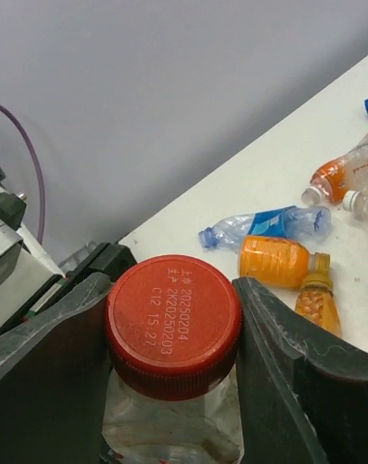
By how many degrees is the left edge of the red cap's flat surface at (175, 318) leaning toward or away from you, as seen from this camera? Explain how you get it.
Normal (right, down, forward): [-0.03, -0.66, -0.75]
Result: away by 3 degrees
